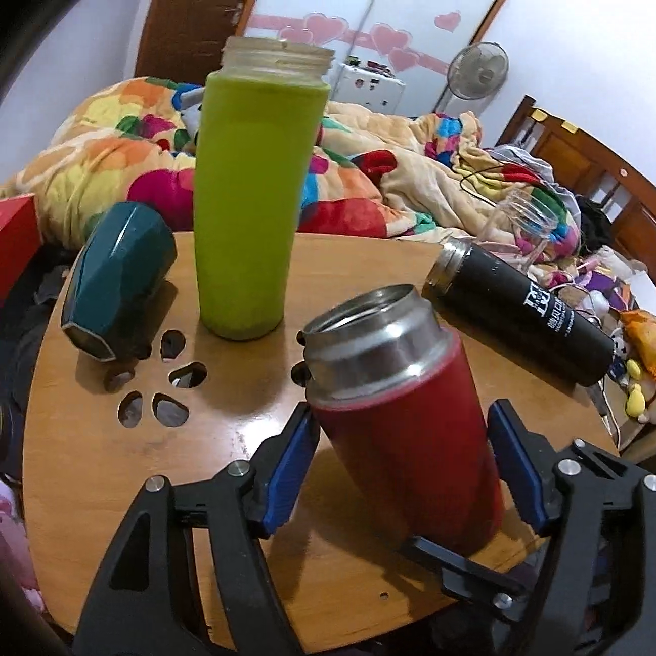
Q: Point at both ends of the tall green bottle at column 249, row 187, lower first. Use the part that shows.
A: column 241, row 341 and column 287, row 40
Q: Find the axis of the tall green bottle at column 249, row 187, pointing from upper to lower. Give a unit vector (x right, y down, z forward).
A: [-0.20, 0.64, 0.74]
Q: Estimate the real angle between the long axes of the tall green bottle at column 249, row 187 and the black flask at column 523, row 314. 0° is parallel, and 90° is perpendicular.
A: 90°
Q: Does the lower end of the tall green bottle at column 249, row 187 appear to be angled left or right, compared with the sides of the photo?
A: left
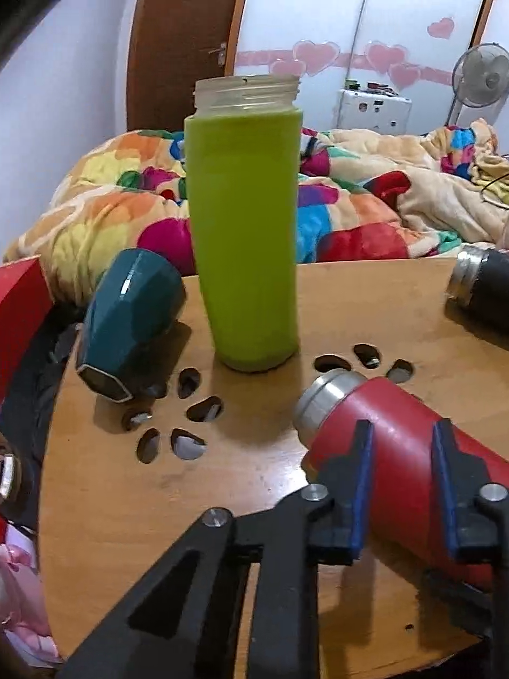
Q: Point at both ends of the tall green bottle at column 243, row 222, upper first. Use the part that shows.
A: column 252, row 75 and column 258, row 371
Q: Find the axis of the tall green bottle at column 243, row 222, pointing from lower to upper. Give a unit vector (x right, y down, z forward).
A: [-0.11, -0.72, -0.68]
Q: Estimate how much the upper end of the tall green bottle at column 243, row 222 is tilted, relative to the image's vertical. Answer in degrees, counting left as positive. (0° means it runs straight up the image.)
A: 1
